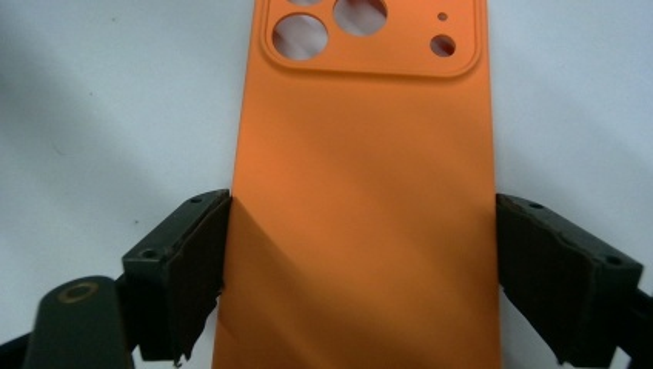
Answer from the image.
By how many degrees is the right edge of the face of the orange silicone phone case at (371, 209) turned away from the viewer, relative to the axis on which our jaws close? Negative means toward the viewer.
-1
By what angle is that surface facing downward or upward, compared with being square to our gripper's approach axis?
28 degrees upward
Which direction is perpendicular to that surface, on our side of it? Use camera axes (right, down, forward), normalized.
x=-0.02, y=-0.18, z=-0.98
